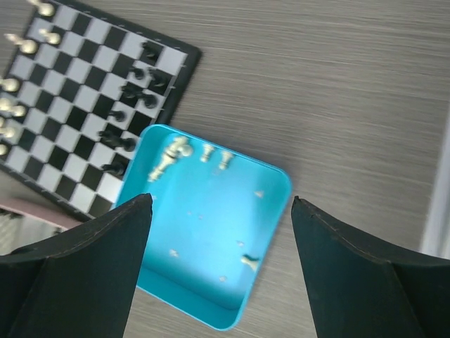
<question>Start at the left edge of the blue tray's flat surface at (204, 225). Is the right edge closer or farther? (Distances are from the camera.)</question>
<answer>closer</answer>
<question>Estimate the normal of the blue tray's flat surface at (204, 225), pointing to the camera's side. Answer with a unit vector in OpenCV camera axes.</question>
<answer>[-0.20, -0.08, -0.98]</answer>
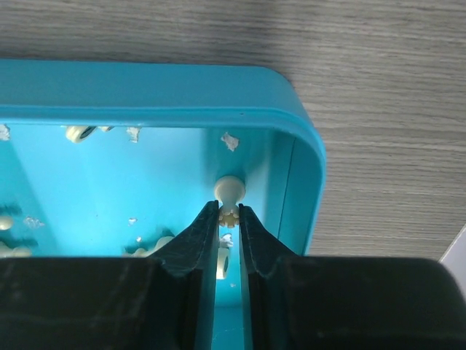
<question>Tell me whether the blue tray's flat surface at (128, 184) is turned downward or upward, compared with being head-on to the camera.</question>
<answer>down</answer>
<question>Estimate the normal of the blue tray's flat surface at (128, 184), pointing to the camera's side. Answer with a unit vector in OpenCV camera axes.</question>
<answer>[0.00, 0.55, -0.83]</answer>
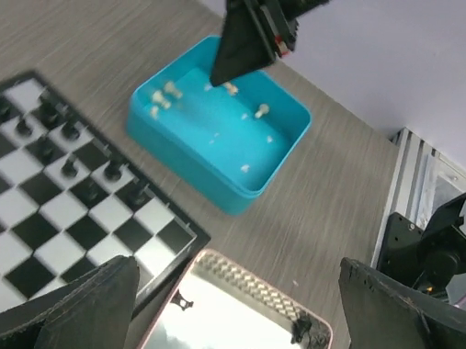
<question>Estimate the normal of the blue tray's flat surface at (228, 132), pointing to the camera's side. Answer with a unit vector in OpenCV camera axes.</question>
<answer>[0.37, -0.50, -0.79]</answer>
